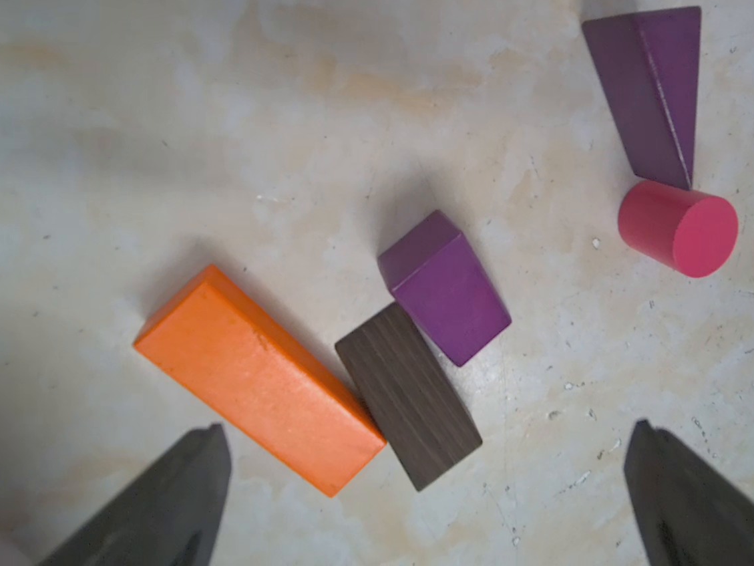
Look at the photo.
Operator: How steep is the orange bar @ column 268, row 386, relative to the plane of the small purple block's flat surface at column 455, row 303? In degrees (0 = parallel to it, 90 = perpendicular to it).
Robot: 21 degrees
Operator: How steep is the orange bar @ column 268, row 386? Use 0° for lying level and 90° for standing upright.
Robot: 1 degree
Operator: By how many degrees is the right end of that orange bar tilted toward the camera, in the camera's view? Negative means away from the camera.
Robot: -26
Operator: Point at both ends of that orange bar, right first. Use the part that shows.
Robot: column 367, row 475 and column 169, row 298
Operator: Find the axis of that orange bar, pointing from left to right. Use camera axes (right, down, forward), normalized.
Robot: [0.62, 0.65, 0.45]
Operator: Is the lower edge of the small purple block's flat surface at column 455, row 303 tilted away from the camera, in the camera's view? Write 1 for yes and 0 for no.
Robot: 1
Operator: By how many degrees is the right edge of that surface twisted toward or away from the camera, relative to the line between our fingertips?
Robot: 26 degrees away from the camera
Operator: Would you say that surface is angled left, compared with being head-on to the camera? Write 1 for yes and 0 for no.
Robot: 0
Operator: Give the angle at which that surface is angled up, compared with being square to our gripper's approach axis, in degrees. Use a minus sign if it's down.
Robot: -7
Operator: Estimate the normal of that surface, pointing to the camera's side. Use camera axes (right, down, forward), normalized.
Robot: [0.39, 0.64, -0.67]
